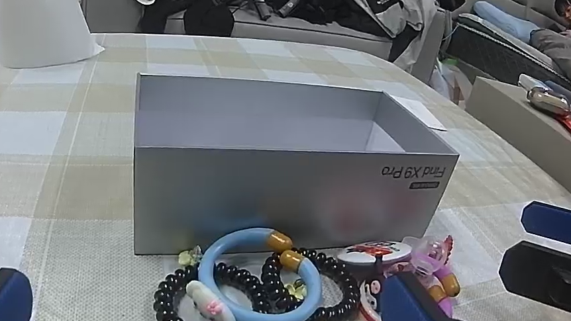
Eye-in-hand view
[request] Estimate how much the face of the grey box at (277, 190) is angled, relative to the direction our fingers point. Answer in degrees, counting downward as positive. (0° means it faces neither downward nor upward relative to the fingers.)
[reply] 16
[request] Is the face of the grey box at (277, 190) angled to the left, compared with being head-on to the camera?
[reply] no
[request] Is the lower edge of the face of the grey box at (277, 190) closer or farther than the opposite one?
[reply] farther
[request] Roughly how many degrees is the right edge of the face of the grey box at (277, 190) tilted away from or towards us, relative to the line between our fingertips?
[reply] away by 8°
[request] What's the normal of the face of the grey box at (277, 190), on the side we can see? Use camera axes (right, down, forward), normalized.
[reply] [0.32, 0.52, -0.79]
